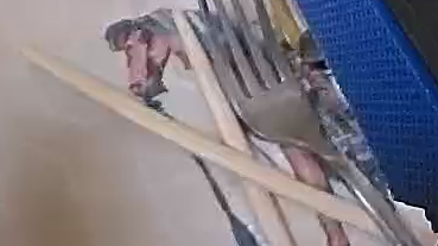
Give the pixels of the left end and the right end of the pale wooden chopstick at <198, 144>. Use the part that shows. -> <23, 47> and <379, 226>
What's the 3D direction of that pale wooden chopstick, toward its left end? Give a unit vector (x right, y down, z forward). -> x=-0.88, y=-0.47, z=0.04
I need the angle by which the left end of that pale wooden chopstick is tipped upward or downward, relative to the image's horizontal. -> Up by 27 degrees
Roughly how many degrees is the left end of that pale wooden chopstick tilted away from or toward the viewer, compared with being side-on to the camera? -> Away by 3 degrees
